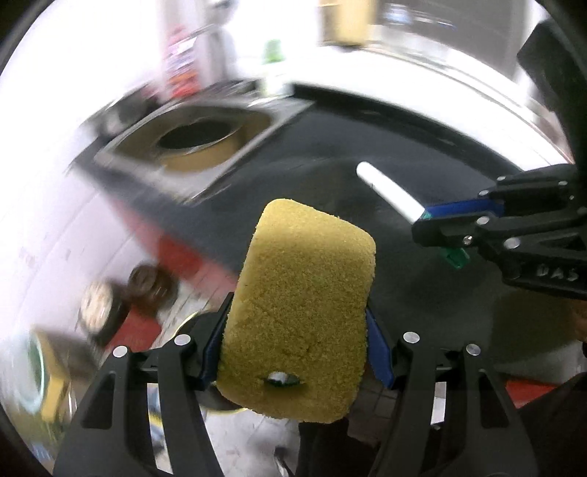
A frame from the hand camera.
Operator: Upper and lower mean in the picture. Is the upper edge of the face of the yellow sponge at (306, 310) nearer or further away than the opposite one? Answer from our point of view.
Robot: Further away
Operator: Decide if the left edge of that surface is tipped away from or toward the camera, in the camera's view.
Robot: Toward
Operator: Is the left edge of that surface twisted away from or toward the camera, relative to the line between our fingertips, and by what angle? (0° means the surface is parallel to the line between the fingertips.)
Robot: Toward by 13 degrees
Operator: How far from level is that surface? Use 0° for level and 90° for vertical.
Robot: 14 degrees
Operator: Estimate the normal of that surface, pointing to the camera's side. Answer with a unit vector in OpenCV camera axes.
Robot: x=0.23, y=-0.49, z=-0.84
